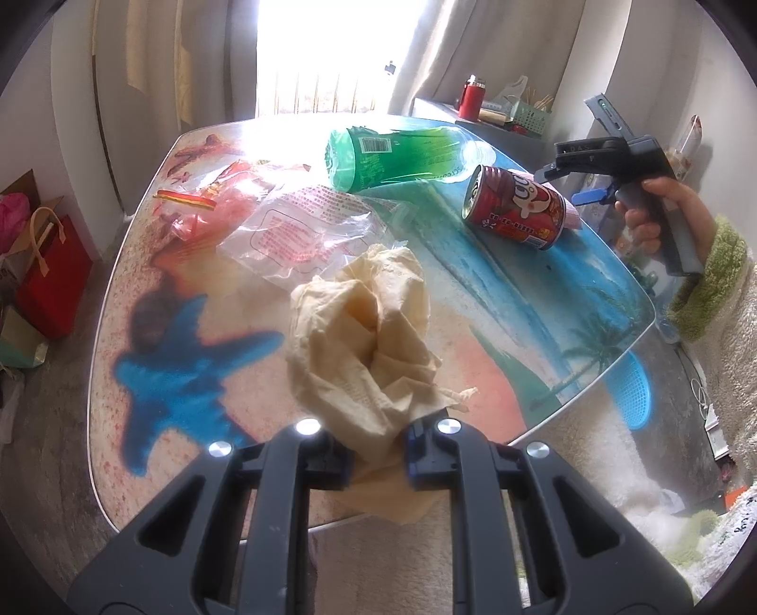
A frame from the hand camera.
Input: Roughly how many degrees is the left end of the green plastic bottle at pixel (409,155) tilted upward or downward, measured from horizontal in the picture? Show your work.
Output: Ends: left (326,167); right (493,152)
Result: Down by 5°
